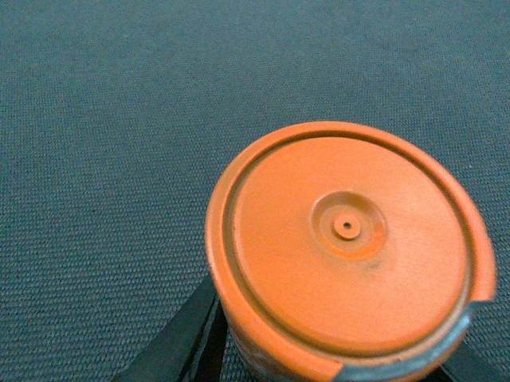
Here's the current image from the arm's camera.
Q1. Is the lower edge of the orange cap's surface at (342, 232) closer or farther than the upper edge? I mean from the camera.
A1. closer

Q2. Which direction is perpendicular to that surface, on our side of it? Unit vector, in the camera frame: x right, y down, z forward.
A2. [0.00, -0.40, -0.92]

